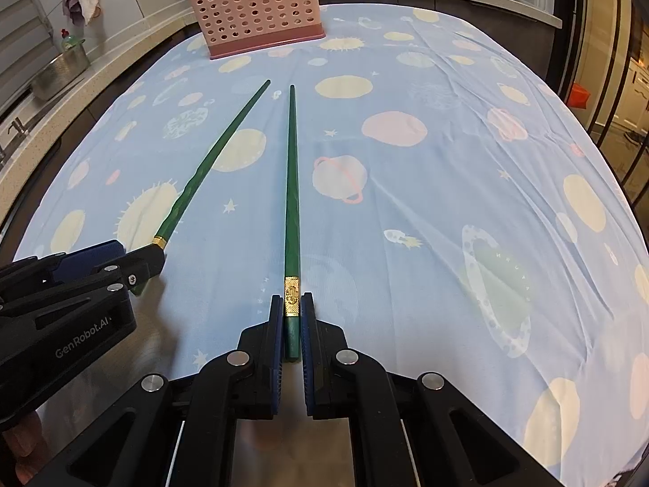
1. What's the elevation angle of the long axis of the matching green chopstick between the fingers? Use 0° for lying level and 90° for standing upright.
1°.
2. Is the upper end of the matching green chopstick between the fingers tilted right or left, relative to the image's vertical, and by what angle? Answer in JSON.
{"direction": "none", "degrees": 0}
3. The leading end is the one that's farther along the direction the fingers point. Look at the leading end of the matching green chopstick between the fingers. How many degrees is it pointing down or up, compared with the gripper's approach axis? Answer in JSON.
{"direction": "up", "degrees": 41}
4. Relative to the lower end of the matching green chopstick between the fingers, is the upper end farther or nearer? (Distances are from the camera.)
Farther.
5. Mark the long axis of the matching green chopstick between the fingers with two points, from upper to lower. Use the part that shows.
(292,85) and (292,361)
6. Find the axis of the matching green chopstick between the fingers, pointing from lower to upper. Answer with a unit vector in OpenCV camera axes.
(-0.06, -0.84, 0.54)
